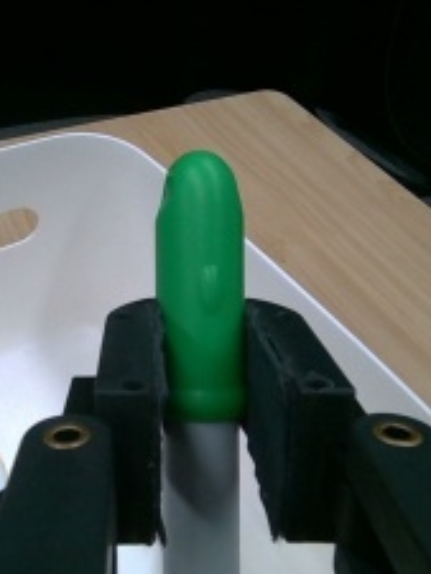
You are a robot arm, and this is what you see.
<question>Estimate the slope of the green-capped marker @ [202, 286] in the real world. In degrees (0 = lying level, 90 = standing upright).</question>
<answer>38°</answer>
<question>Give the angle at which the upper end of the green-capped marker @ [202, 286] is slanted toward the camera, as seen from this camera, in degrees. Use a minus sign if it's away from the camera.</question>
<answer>-6</answer>
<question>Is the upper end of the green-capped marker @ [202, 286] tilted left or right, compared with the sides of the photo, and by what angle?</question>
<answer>0°</answer>
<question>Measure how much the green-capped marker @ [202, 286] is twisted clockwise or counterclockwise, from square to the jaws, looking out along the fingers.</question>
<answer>0°</answer>
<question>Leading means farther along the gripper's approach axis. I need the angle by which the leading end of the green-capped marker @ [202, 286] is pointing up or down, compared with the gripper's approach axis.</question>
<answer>69° up</answer>
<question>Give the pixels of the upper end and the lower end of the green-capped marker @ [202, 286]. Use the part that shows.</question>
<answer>[203, 151] and [202, 419]</answer>
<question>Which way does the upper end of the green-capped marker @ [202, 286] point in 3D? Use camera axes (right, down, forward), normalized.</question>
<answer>[0.00, -1.00, 0.10]</answer>
